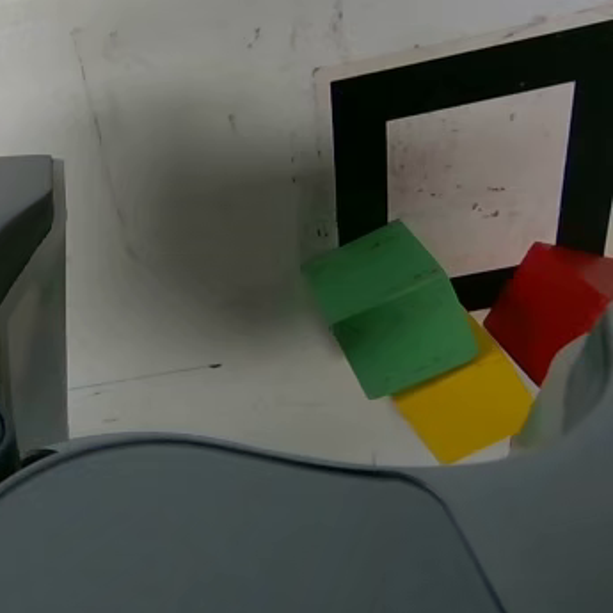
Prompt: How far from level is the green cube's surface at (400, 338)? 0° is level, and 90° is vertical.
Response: 13 degrees.

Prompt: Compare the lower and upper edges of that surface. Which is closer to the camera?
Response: The upper edge.

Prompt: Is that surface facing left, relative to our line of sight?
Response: No.

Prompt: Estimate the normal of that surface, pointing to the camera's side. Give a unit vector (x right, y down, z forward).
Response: (0.22, 0.36, -0.90)

